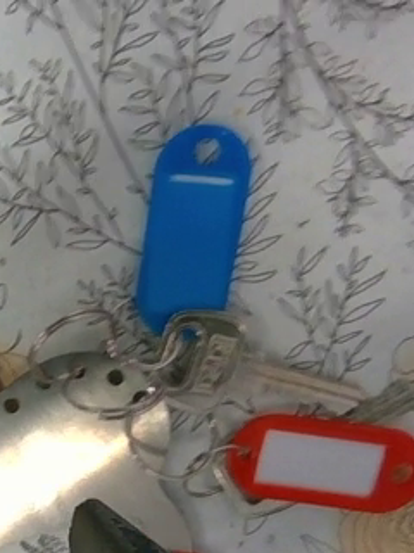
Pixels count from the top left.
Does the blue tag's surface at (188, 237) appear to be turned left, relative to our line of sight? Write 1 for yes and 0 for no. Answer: 0
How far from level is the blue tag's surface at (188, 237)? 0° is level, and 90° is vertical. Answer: 0 degrees.
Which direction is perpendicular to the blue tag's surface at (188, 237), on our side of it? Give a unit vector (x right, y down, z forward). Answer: (0.22, 0.14, -0.97)
